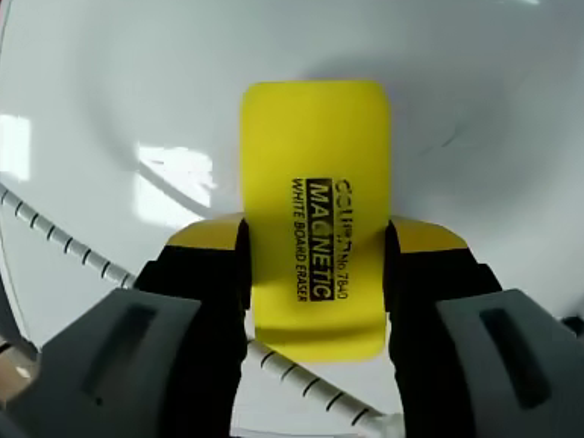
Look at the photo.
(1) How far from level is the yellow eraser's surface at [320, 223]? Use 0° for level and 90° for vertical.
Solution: 3 degrees
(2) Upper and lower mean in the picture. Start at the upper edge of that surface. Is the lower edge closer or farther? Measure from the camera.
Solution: Farther
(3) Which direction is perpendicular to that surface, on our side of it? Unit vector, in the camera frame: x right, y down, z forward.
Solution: (-0.06, 0.26, -0.96)
